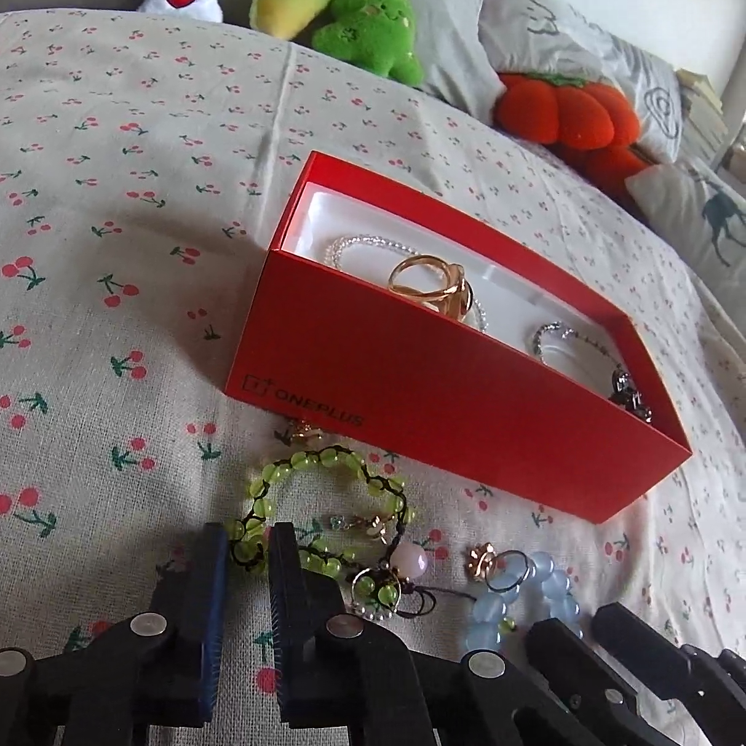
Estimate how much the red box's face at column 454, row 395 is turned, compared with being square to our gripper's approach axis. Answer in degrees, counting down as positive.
33

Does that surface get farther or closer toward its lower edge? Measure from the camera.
Farther

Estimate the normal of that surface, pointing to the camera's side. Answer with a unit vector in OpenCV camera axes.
(-0.03, 0.66, -0.75)

